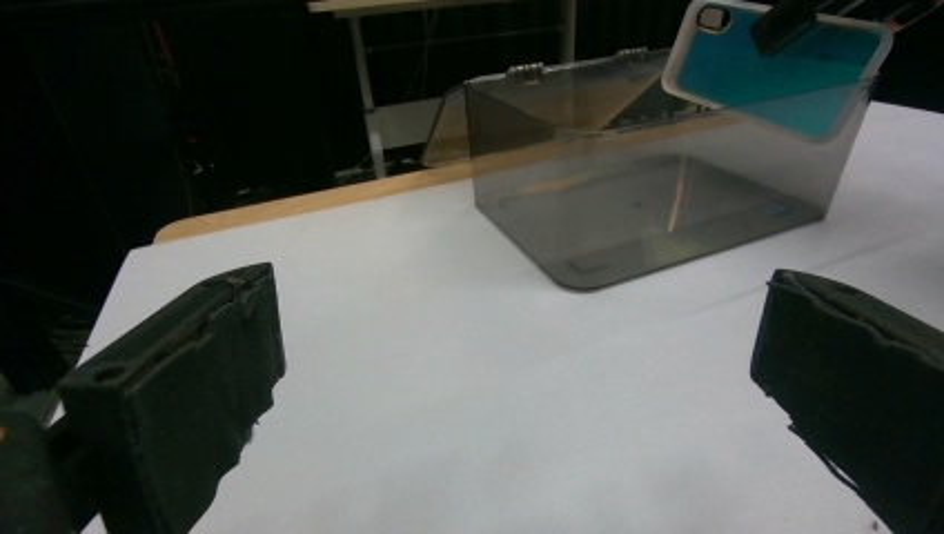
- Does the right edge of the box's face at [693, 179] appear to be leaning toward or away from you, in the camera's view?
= Away
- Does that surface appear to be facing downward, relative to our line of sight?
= Yep
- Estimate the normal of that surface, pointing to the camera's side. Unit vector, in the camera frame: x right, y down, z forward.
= [0.37, 0.48, -0.80]
